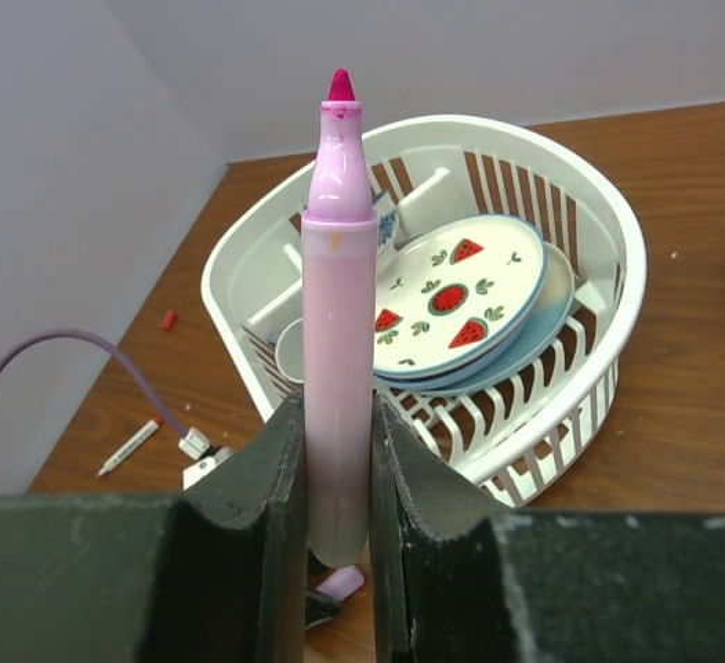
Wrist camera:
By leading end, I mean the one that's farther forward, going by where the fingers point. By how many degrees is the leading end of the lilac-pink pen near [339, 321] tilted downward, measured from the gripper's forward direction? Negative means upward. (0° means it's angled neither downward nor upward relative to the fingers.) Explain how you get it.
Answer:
Ends: upper [344, 69]; lower [335, 567]
Axis, lower to upper (right, down, forward): (0.03, -0.95, -0.32)
Fingers: (-0.02, -0.76, 0.65)
Result: -59
